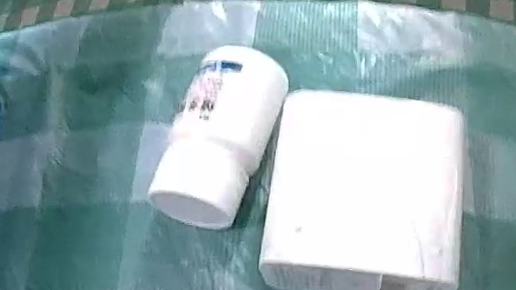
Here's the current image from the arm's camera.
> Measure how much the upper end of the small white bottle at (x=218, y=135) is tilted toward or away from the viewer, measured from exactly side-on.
Away by 22 degrees.
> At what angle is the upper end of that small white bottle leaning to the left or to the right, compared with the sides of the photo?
Right by 23 degrees.
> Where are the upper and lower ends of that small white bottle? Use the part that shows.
(x=256, y=50) and (x=184, y=222)
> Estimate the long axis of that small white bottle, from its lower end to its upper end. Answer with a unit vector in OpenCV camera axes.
(0.32, -0.87, 0.37)
